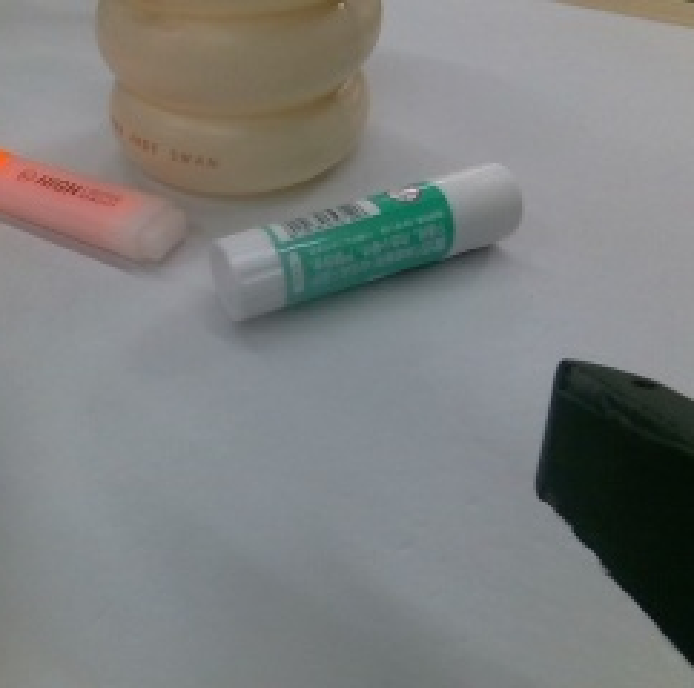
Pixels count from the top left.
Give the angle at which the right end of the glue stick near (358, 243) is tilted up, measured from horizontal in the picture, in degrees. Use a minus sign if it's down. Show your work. Ends: right (520, 191); left (215, 288)
Result: 18
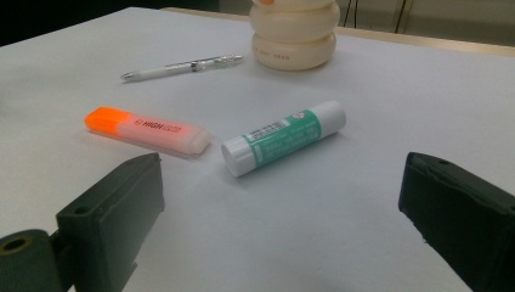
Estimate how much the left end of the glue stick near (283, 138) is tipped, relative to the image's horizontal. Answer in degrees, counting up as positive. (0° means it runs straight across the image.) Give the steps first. Ends: left (225, 162); right (344, 112)
Result: -23
